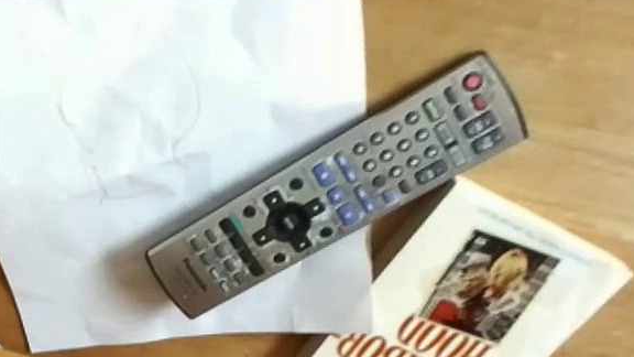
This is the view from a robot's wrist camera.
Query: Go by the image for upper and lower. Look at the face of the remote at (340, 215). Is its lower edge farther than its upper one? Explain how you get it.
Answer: Normal (right, down, forward): [0.14, 0.27, -0.95]
Result: Yes.
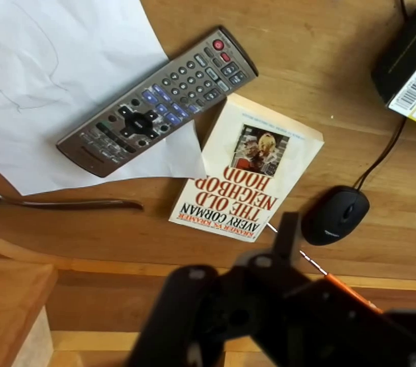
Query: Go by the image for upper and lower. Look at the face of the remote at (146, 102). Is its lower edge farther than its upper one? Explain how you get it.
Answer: Normal (right, down, forward): [-0.09, 0.61, -0.79]
Result: Yes.
